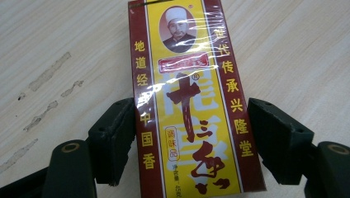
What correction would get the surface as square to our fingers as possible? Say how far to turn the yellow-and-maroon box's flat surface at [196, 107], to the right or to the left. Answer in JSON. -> {"turn": "right", "degrees": 2}
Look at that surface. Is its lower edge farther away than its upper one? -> No.
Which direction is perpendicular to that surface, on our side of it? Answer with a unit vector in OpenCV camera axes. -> [-0.03, -0.29, -0.96]
